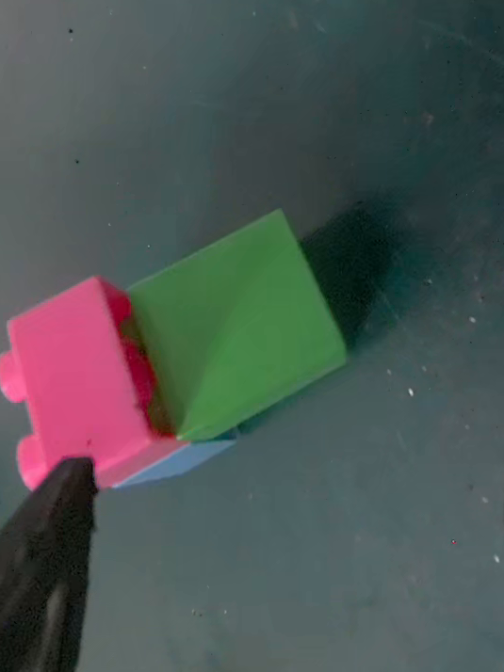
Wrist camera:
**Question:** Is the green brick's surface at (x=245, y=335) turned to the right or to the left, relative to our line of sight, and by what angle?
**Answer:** 11° left

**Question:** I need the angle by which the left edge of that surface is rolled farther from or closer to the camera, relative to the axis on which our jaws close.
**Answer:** 8° farther

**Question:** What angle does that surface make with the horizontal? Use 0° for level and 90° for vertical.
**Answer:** 46°

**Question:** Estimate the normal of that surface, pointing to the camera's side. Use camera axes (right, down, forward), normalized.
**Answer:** [-0.19, -0.11, -0.98]

